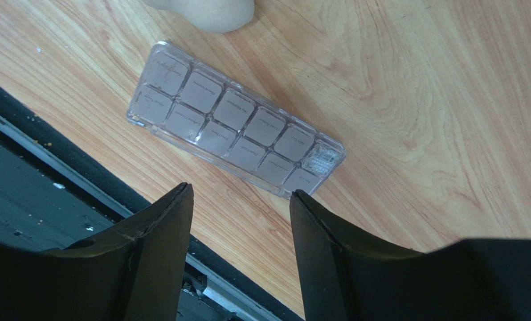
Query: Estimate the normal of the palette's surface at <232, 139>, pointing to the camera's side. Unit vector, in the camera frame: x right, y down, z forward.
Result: [0.04, 0.53, -0.85]
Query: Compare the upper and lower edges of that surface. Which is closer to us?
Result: the upper edge
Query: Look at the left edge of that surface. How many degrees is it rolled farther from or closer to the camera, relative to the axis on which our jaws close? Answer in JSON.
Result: {"direction": "farther", "degrees": 1}
